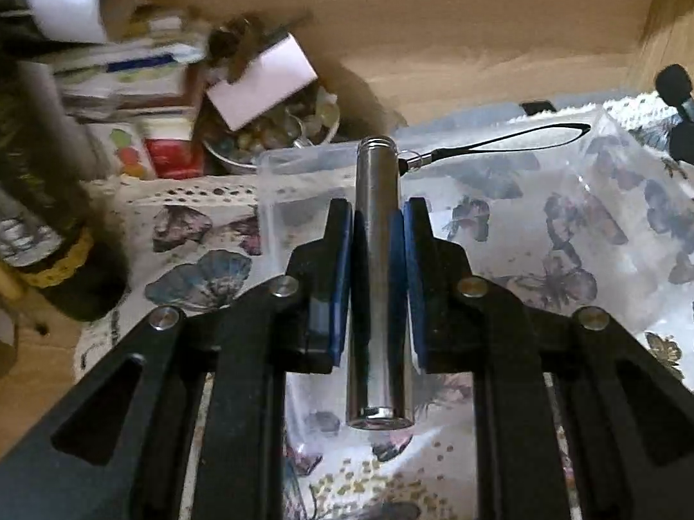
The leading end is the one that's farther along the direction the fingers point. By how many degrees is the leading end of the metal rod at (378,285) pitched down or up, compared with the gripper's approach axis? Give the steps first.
Ends: upper (377,137); lower (380,430)
Axis, lower to upper (right, down, forward): (0.05, -0.84, 0.54)
Fingers: (0.06, -0.60, 0.80)
Result: Up by 21 degrees.
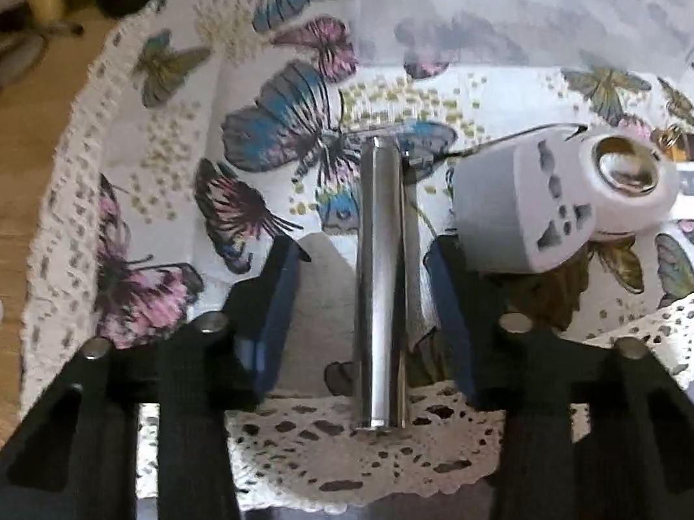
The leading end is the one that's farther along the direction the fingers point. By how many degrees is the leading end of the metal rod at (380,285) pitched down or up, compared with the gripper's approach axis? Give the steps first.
Ends: upper (381,137); lower (379,430)
Axis, lower to upper (right, down, forward): (0.05, -0.90, 0.43)
Fingers: (0.03, -0.52, 0.85)
Result: Up by 33 degrees.
